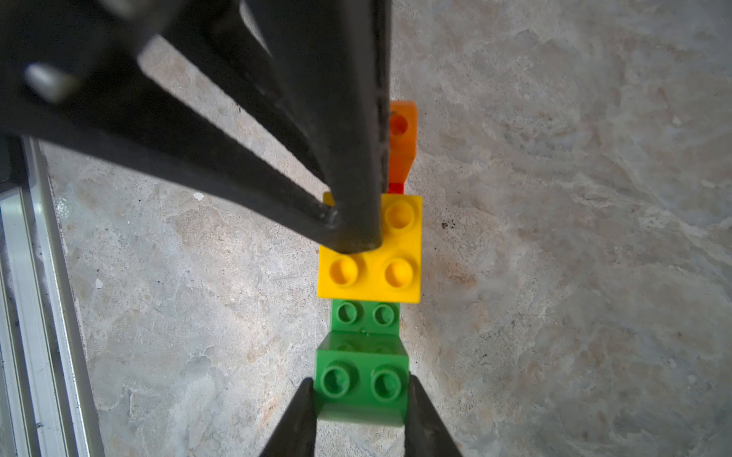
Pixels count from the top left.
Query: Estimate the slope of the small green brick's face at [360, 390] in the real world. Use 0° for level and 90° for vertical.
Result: 6 deg
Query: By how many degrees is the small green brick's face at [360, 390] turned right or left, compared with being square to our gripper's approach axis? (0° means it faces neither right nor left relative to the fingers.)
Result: 5 deg left
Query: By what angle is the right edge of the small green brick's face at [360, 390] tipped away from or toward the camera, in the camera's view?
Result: 4 deg toward
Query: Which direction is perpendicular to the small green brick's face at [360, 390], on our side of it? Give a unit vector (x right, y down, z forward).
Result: (-0.04, -0.11, -0.99)
